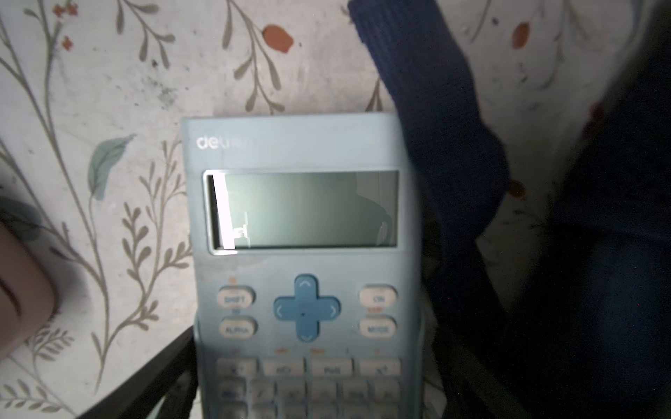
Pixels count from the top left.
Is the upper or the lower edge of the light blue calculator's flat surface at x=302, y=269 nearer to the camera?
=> the upper edge
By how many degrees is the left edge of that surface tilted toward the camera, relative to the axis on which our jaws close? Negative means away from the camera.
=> -2
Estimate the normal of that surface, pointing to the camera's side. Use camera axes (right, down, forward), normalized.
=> (0.02, 0.15, -0.99)
